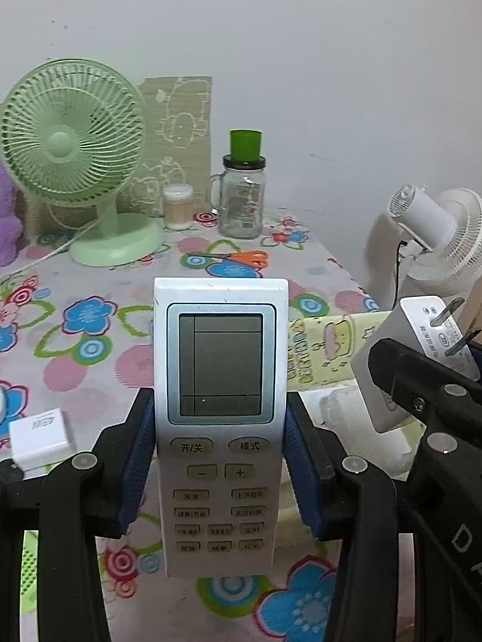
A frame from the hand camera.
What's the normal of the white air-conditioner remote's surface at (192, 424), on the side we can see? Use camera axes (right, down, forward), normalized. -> (0.14, 0.04, -0.99)
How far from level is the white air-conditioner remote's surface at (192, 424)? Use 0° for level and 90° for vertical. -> 51°
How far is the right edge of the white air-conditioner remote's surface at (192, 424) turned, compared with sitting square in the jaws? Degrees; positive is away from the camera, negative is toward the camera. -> 3
